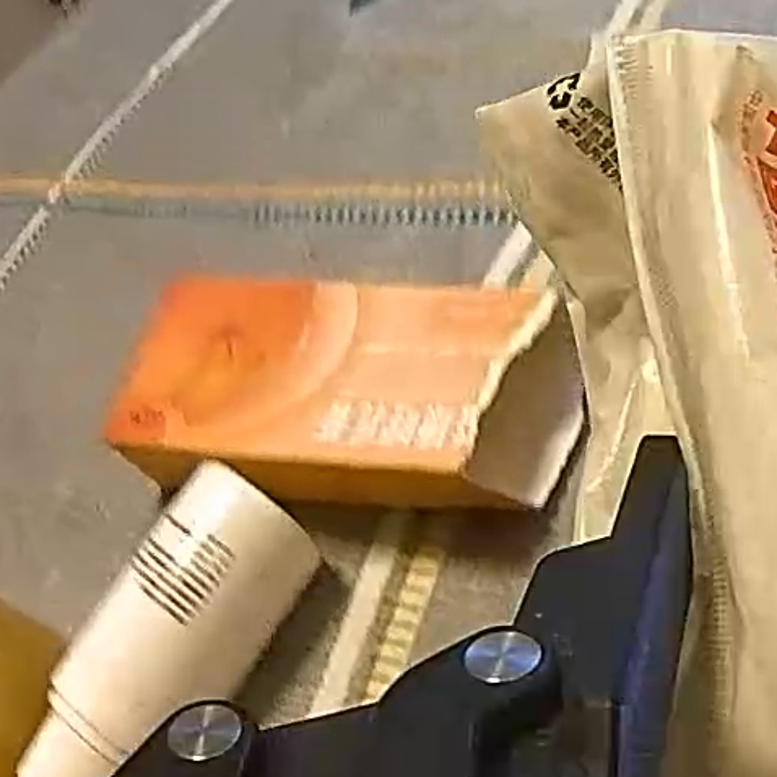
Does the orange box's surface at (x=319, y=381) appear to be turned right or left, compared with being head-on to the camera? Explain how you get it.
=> Normal (right, down, forward): x=-0.42, y=-0.59, z=-0.69
Result: Left.
